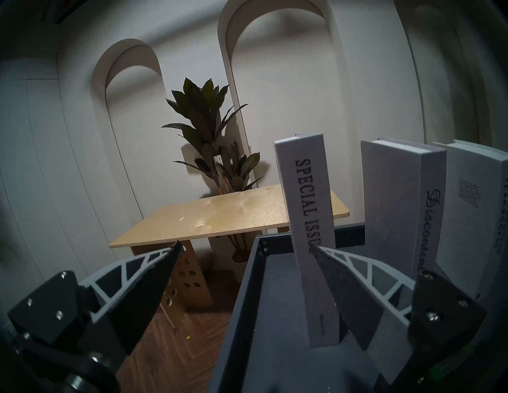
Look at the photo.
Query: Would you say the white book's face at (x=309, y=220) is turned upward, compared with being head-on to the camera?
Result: No.
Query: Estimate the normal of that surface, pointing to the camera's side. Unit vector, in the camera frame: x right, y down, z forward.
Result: x=-0.01, y=0.30, z=-0.95
